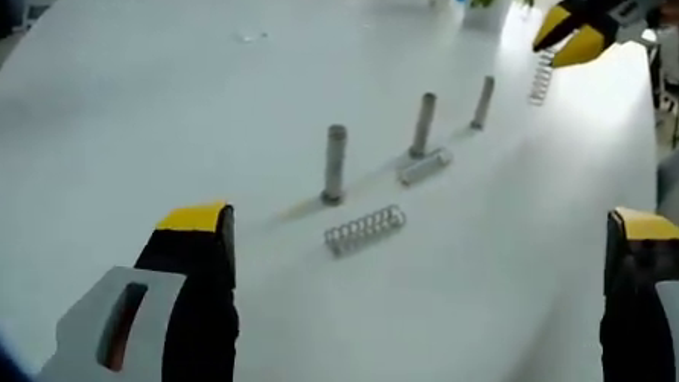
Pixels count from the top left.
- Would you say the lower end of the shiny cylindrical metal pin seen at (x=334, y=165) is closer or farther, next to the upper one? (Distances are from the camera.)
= Farther
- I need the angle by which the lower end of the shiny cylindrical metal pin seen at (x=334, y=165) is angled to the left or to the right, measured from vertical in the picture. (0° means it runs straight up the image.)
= 4 degrees to the left
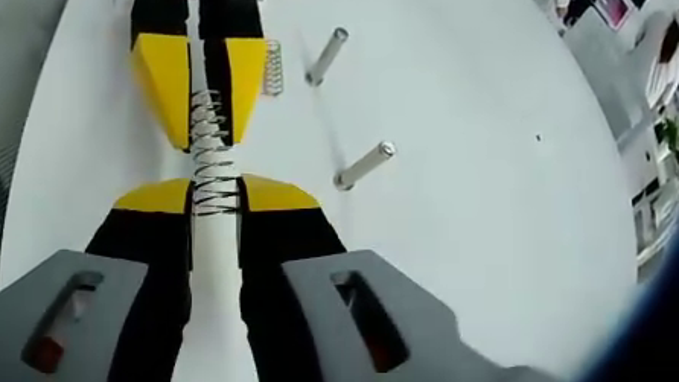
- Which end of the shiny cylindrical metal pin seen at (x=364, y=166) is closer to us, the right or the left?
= The right end
